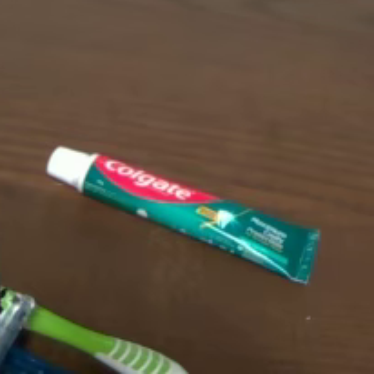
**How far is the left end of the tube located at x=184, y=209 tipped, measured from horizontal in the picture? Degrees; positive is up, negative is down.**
22

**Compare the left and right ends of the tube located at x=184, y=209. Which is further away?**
left

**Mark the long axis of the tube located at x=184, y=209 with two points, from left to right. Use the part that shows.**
x=51, y=156 and x=314, y=260

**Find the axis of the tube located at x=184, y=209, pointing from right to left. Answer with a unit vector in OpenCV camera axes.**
x=-0.92, y=-0.37, z=0.15

